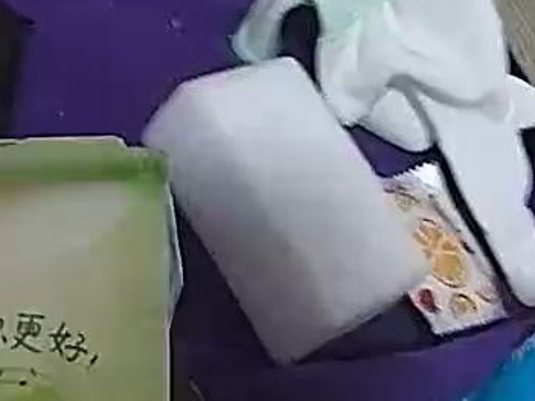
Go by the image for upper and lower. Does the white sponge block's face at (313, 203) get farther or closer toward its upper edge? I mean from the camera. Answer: Farther
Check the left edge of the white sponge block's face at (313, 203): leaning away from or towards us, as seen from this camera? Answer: Towards us
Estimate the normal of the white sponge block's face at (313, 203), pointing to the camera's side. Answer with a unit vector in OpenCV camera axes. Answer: [0.53, -0.50, -0.69]
